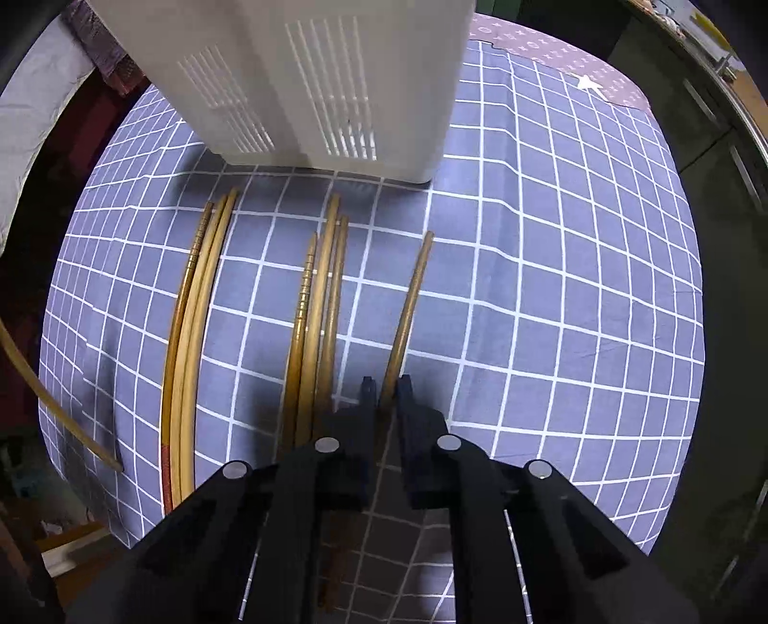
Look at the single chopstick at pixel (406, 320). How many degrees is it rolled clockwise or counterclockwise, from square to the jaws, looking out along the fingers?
16 degrees clockwise
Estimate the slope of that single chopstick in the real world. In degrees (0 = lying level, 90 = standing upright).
0 degrees
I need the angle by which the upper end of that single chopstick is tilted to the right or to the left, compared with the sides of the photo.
14 degrees to the right
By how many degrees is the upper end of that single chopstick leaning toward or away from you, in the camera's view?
9 degrees away from me
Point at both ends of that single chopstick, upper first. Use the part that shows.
(428, 230) and (382, 409)
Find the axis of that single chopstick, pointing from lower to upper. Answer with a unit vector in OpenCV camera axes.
(0.26, -0.95, 0.15)
